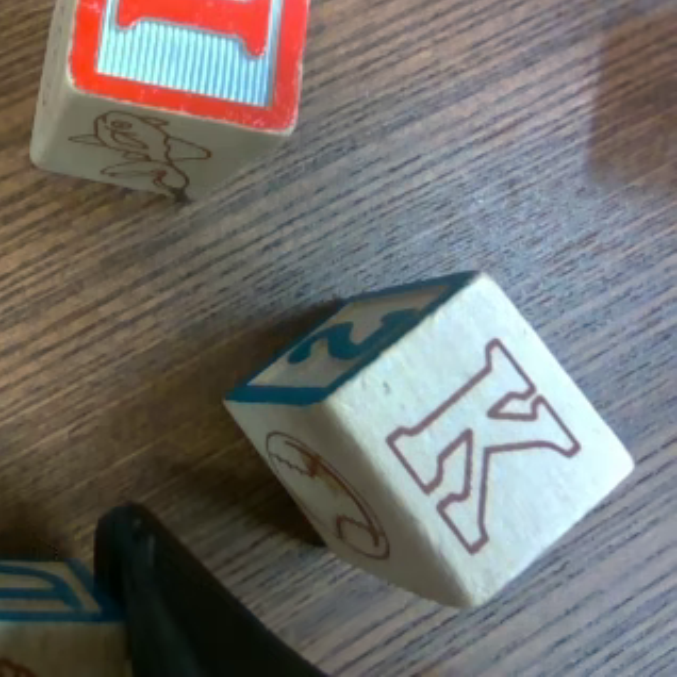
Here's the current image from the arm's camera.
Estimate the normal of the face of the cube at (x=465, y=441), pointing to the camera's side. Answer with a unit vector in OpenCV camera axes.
(0.49, -0.07, -0.87)
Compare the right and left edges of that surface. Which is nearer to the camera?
Left.
